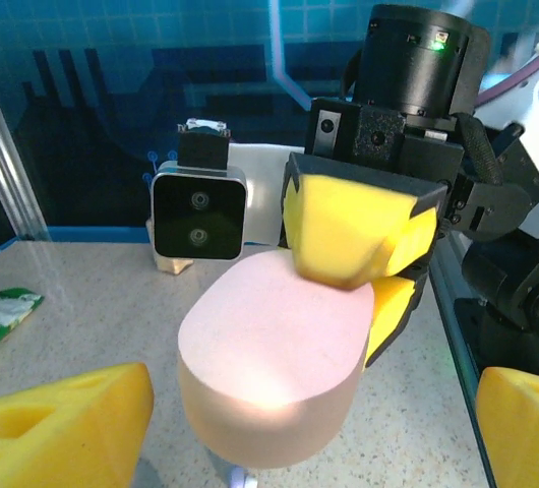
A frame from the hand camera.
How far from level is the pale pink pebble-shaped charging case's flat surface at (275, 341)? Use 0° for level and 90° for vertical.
11 deg
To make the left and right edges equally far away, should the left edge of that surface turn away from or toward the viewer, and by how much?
turn it away from the viewer by 4 deg
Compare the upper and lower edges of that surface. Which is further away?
the upper edge
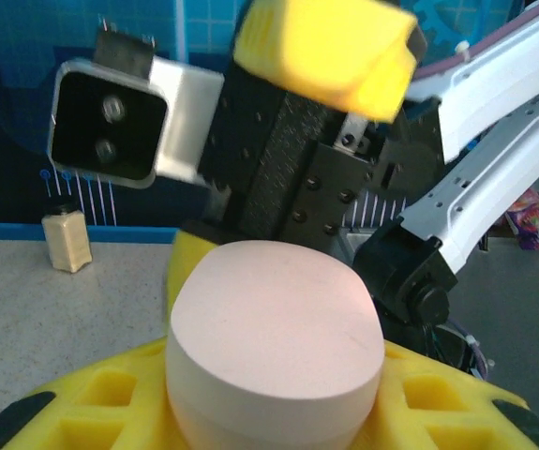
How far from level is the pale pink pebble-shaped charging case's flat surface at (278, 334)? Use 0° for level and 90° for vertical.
5 deg
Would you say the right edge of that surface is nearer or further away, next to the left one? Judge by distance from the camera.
further away
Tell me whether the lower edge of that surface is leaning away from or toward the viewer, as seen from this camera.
toward the viewer
